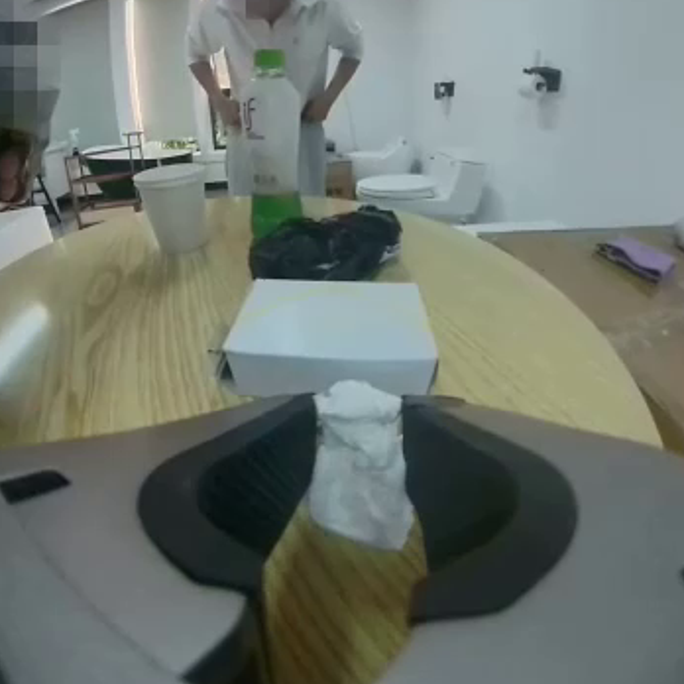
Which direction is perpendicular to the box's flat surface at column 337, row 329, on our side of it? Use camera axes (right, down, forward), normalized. (-0.01, -0.69, -0.73)
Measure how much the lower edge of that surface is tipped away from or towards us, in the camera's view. 46° towards.
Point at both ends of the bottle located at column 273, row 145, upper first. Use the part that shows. column 272, row 49 and column 278, row 235
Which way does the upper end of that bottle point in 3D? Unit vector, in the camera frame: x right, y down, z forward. (0.01, -0.72, -0.69)
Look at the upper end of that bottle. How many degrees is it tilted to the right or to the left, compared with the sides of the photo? 2° left.
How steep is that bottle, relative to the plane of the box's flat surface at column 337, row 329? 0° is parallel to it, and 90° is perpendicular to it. 87°.
